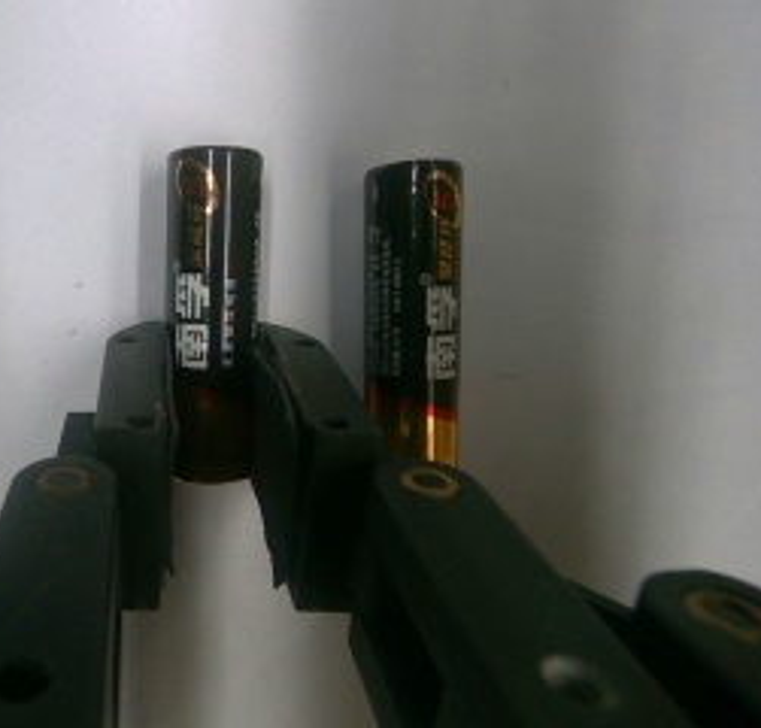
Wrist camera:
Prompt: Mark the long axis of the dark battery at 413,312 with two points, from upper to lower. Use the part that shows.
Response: 413,160 and 414,460

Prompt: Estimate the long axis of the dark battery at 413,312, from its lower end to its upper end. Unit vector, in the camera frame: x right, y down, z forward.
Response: (-0.01, -0.99, -0.10)

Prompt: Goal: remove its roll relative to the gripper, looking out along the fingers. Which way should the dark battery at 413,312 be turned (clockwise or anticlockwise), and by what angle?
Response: Turn it clockwise by 3 deg

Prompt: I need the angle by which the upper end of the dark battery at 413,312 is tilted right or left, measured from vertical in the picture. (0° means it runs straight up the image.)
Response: 0 deg

